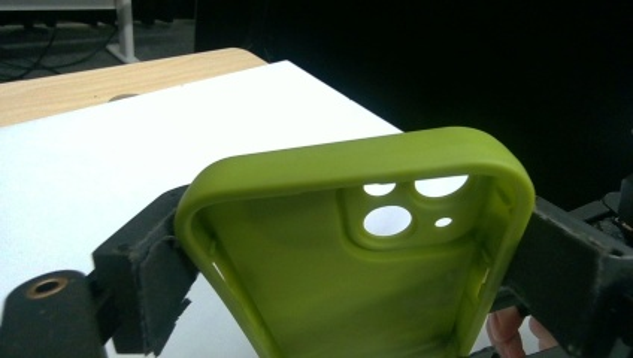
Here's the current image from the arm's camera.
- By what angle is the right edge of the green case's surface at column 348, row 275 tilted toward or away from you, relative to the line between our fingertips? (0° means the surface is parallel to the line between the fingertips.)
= 3 deg away
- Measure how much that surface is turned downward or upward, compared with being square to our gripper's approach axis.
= 13 deg down
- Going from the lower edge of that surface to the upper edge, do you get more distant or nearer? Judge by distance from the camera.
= Nearer
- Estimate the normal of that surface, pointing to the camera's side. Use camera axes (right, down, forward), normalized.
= [0.04, 0.52, -0.85]
